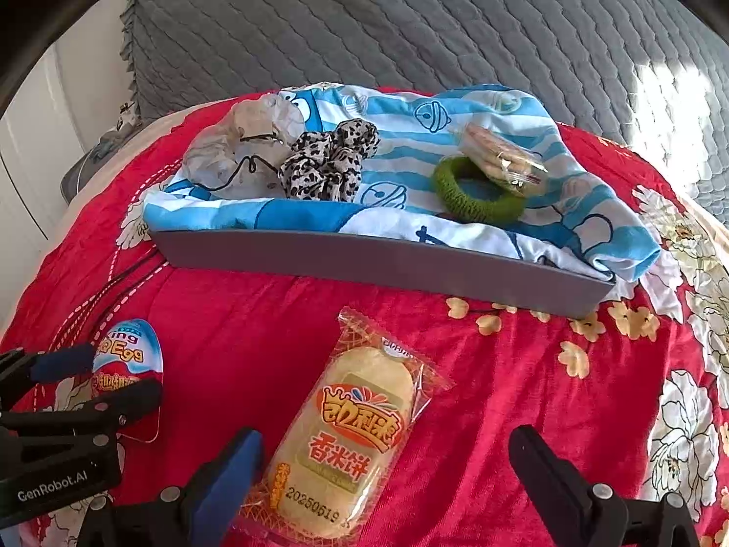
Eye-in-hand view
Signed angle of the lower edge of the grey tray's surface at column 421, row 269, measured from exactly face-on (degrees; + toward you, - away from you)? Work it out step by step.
Normal (right, down, forward): (-0.21, 0.71, -0.67)
Result: -45
